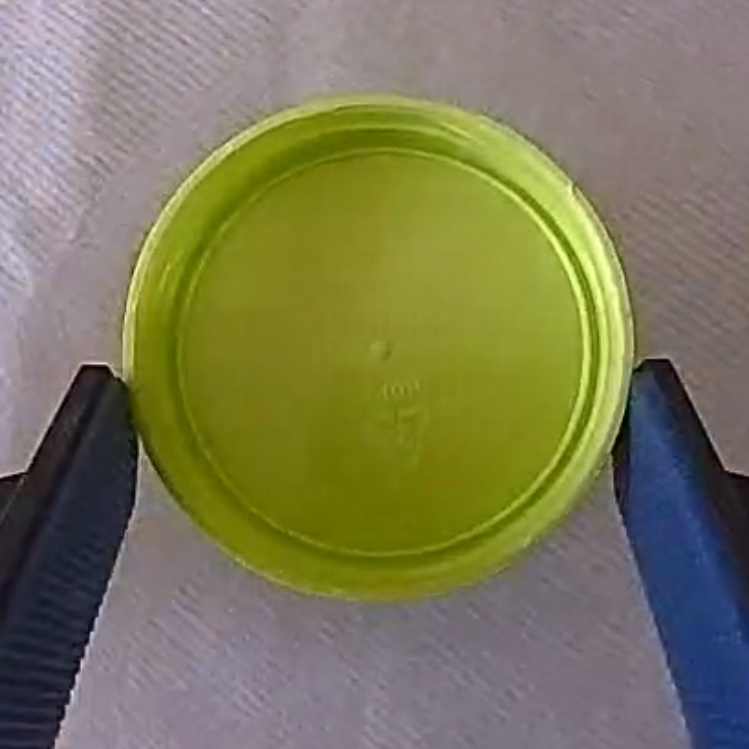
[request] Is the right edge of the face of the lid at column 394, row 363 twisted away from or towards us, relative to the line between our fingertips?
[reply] towards us
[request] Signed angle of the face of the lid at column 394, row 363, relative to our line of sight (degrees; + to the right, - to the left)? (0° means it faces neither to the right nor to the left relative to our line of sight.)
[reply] -9
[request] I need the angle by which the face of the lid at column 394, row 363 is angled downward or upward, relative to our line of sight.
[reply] upward by 3 degrees
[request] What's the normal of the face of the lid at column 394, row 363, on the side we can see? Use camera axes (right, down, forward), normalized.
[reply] [-0.18, -0.04, -0.98]
